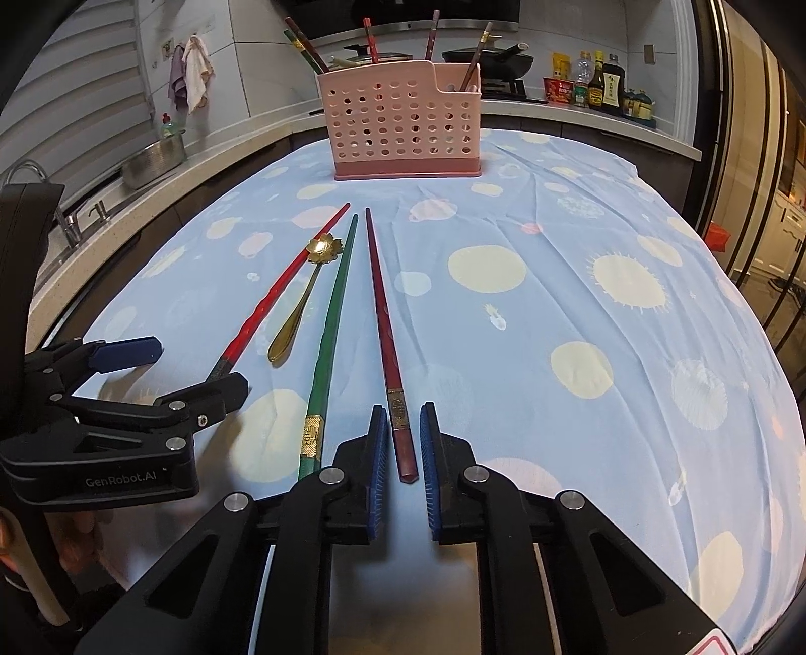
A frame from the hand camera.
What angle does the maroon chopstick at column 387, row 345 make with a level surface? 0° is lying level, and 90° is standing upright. 1 deg
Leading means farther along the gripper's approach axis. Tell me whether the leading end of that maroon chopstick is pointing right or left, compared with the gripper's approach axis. left
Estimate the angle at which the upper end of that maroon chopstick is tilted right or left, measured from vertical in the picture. left by 9 deg
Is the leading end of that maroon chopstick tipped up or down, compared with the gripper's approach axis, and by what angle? up by 31 deg
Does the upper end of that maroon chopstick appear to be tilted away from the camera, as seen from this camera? yes
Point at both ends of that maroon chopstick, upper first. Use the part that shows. column 367, row 207 and column 409, row 483
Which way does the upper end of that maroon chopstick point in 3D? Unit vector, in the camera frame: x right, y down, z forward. x=-0.14, y=-0.69, z=0.71
